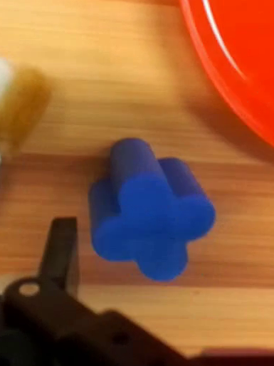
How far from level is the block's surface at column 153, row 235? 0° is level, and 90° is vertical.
2 degrees.
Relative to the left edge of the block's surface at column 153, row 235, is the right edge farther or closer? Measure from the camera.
Farther.
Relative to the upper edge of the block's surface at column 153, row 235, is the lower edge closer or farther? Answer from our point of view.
Farther.
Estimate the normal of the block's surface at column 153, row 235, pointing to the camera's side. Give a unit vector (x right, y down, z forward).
x=0.13, y=0.35, z=-0.93
